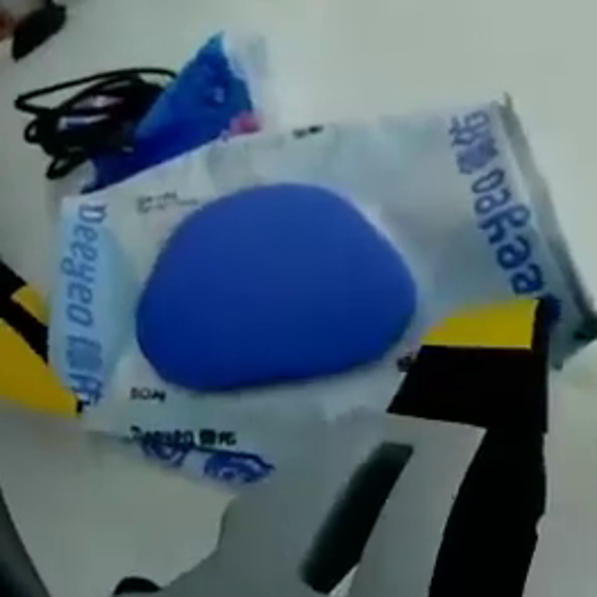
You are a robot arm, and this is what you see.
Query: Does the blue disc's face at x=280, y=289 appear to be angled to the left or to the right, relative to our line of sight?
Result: To the left.
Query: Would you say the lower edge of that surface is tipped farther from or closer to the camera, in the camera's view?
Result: Closer to the camera.
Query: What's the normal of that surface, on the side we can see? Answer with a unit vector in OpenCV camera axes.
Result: x=-0.42, y=-0.37, z=-0.83
